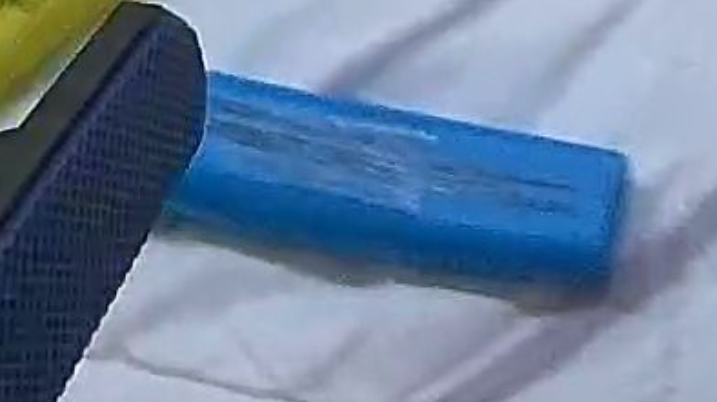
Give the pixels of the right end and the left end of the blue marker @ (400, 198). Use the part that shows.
(627, 239) and (176, 142)
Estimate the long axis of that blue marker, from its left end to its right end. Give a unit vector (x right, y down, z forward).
x=0.90, y=0.19, z=-0.39
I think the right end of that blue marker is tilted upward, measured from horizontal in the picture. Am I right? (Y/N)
N
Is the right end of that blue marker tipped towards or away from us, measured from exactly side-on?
towards
